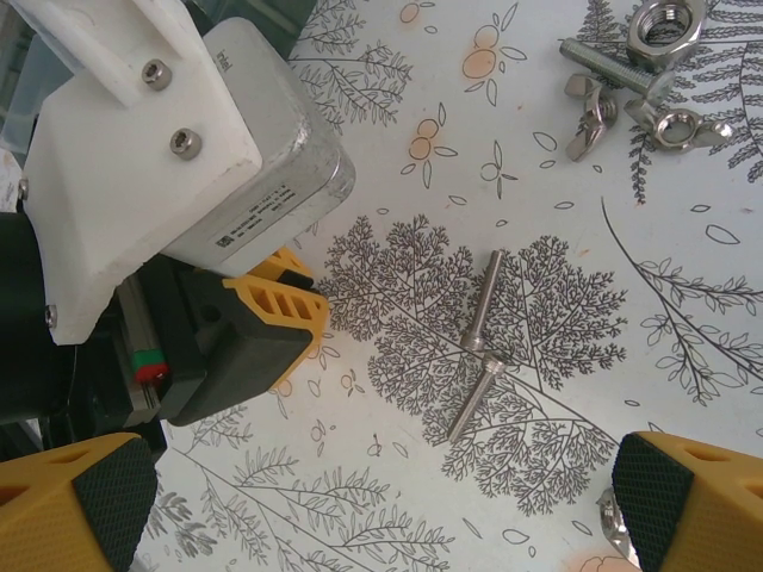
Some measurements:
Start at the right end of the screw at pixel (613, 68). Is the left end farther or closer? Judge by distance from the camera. farther
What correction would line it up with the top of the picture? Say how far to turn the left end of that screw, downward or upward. turn it 25 degrees down
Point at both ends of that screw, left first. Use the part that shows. (561, 44) and (668, 94)
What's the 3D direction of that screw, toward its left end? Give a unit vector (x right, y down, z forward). (-0.52, -0.64, 0.56)
